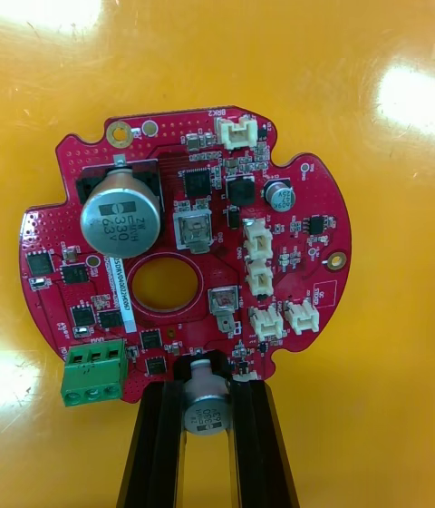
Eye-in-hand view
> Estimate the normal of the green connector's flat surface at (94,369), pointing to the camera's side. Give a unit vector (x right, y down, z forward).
(0.03, -0.84, -0.54)
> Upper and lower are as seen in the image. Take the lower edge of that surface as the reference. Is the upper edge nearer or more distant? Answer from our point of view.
More distant.
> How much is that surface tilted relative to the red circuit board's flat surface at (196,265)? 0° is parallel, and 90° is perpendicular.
81°.
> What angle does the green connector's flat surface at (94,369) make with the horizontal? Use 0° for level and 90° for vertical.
78°.
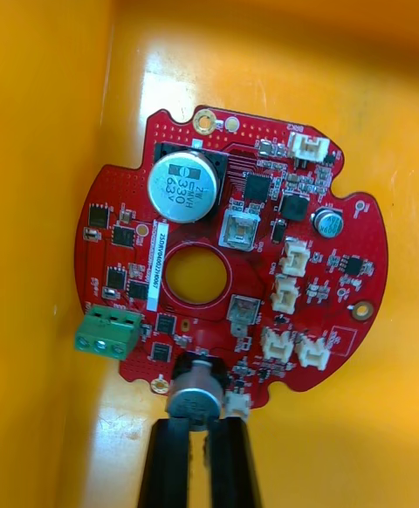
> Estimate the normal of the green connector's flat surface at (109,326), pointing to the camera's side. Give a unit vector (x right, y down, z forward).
(0.19, -0.82, -0.55)
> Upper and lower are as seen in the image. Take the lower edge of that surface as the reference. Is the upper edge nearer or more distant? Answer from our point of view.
More distant.
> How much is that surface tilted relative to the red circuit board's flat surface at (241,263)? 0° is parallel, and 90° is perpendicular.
66°.
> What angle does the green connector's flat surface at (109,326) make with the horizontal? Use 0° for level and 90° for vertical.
65°.
